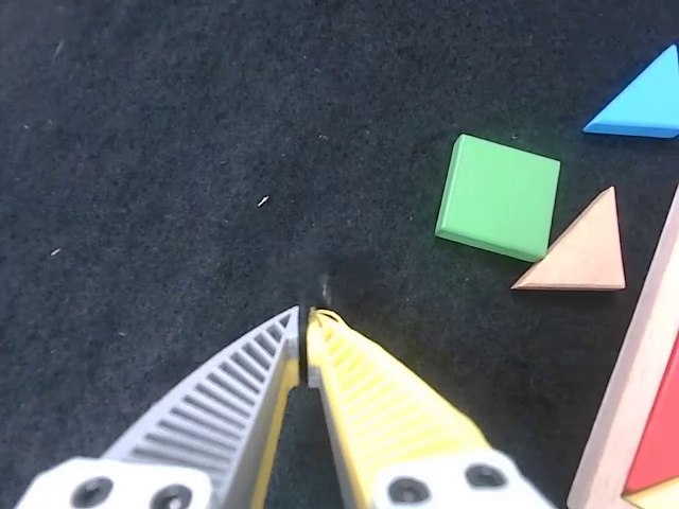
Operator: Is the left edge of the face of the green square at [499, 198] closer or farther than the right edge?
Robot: closer
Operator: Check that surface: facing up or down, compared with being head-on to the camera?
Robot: up
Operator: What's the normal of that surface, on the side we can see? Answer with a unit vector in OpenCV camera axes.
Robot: [0.08, -0.20, -0.98]
